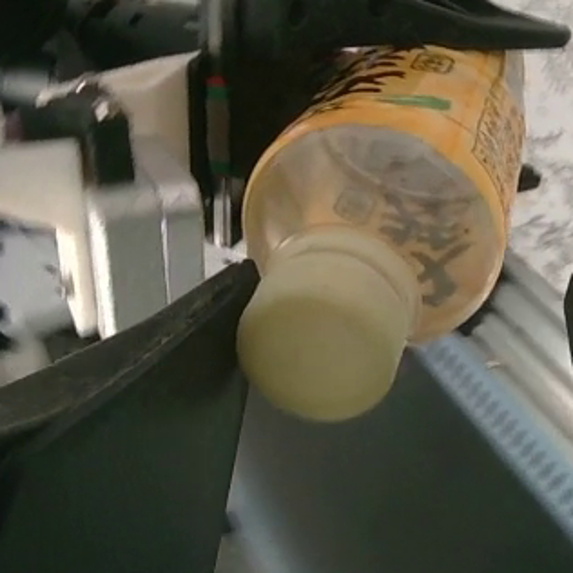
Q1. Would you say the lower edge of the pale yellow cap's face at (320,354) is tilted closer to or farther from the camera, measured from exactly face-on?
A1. farther from the camera

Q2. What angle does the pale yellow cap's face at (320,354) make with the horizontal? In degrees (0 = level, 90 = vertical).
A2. 46°

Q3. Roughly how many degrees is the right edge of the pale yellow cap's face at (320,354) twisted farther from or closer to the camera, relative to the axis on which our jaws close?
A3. 3° closer to the camera

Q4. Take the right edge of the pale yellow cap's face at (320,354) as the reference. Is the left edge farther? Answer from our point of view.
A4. yes

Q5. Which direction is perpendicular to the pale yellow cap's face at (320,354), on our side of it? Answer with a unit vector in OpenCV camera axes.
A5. (-0.22, 0.36, -0.91)

